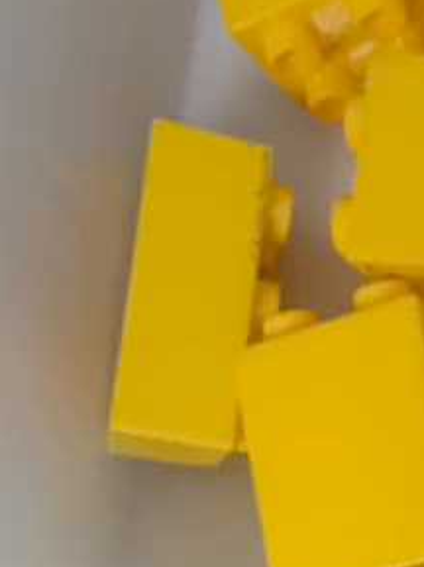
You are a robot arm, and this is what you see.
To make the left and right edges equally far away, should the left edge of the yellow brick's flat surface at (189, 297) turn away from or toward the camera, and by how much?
turn it 1 degree toward the camera
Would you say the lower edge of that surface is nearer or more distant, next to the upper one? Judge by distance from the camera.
nearer
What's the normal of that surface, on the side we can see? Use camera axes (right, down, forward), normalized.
x=0.00, y=-0.23, z=-0.97
